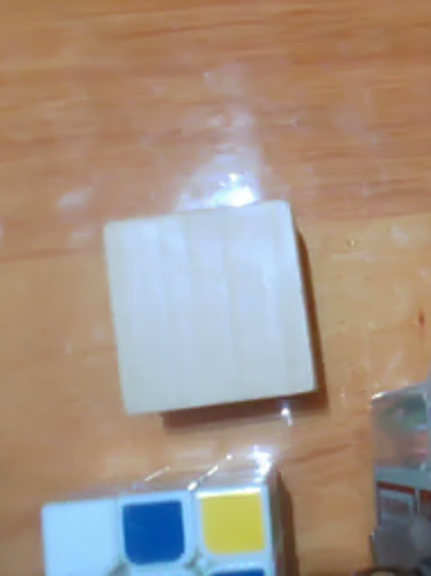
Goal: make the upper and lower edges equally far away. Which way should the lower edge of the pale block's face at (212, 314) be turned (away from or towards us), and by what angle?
Turn it away from us by 4°.

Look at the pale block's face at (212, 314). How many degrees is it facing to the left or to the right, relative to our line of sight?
Left by 6°.

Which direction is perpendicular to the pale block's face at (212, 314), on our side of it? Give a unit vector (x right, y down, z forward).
(-0.10, -0.10, -0.99)

